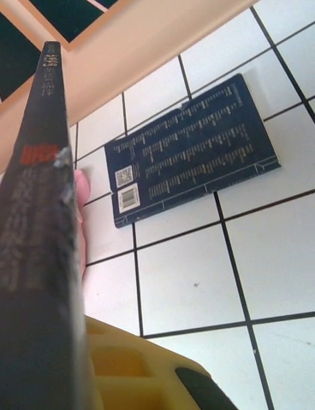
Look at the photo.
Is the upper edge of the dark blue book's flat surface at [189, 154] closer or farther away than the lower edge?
Farther away.
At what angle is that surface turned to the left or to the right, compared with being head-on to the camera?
Left by 30°.
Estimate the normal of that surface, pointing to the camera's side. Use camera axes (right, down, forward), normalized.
x=-0.48, y=-0.39, z=-0.78
